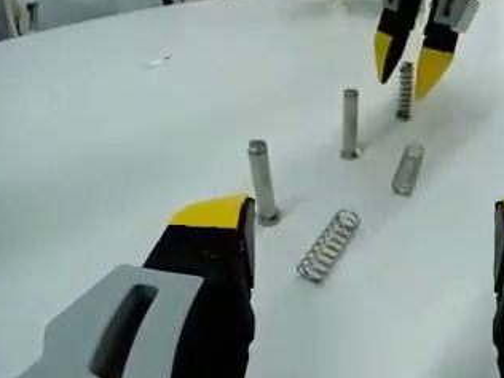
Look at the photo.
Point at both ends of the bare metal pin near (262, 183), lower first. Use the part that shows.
(270, 225) and (256, 140)
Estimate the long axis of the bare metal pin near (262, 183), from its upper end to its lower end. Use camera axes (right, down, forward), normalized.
x=0.12, y=0.74, z=0.66
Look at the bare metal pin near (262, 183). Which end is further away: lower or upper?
Lower
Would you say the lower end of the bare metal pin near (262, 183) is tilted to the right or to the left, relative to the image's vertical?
Right
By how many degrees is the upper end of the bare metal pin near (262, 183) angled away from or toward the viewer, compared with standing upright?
Toward by 3 degrees
